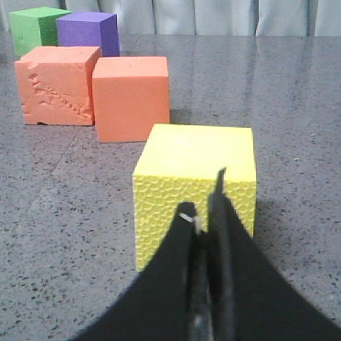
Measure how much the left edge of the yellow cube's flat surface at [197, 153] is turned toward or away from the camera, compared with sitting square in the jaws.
toward by 2 degrees
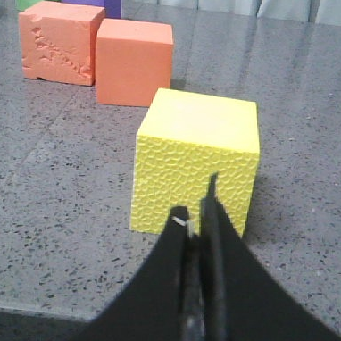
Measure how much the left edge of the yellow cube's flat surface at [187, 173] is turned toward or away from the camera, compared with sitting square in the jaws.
away by 7 degrees
